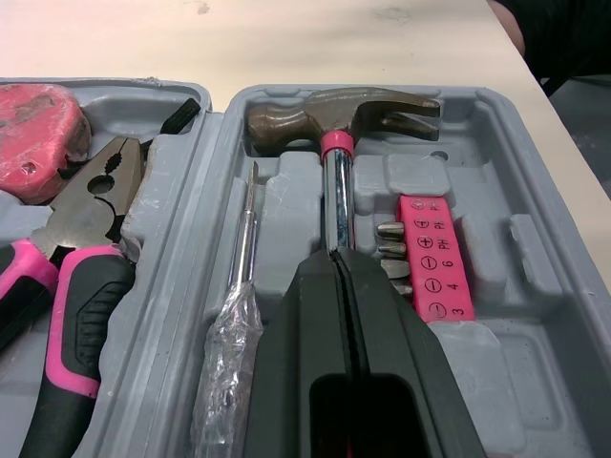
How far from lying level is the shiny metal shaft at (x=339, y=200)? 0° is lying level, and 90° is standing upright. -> 1 degree
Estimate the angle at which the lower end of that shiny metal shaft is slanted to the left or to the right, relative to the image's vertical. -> 2 degrees right
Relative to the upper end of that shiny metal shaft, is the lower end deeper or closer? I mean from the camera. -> closer
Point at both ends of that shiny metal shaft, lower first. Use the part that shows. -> (x=341, y=251) and (x=337, y=148)
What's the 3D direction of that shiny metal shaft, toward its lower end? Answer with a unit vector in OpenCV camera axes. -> (-0.03, 0.81, -0.59)
